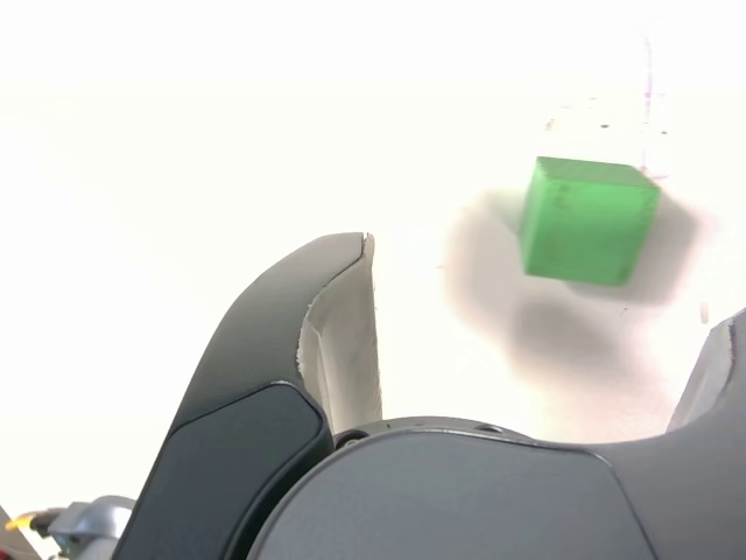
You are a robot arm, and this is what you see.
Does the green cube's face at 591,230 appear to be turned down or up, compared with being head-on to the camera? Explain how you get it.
Normal (right, down, forward): (-0.23, 0.44, -0.87)
Result: Down.
